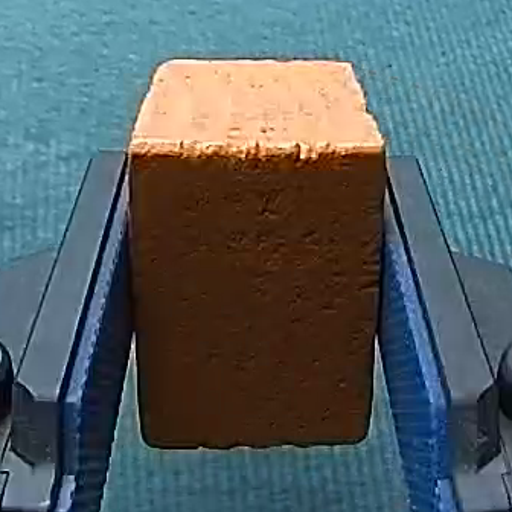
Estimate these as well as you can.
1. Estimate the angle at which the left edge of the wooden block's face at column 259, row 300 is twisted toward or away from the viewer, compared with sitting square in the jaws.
0°
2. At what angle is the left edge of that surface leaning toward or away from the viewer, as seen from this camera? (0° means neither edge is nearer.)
1° toward
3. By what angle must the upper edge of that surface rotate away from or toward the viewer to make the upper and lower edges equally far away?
turn it 32° away from the viewer
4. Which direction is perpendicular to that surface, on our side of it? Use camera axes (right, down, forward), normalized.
[0.01, 0.49, -0.87]
